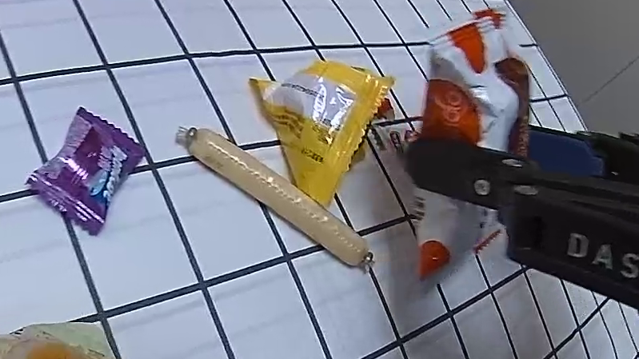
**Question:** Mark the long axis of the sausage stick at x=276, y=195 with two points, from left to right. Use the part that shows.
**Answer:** x=179, y=129 and x=371, y=264

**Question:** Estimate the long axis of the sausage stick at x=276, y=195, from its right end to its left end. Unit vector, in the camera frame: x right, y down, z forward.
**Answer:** [-0.79, -0.56, -0.24]

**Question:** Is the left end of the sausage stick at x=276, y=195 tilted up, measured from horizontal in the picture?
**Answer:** Yes.

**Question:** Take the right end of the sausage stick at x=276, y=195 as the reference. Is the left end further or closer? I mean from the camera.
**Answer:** Closer.

